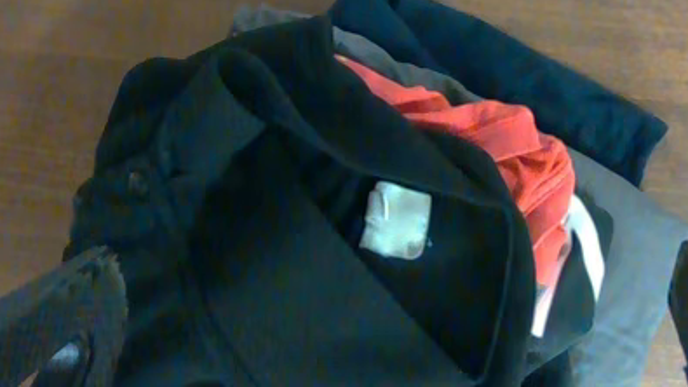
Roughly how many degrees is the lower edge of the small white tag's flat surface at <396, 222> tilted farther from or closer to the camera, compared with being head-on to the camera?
Closer to the camera by 5°.
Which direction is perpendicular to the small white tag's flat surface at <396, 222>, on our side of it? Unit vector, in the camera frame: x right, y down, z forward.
[0.06, -0.13, -0.99]
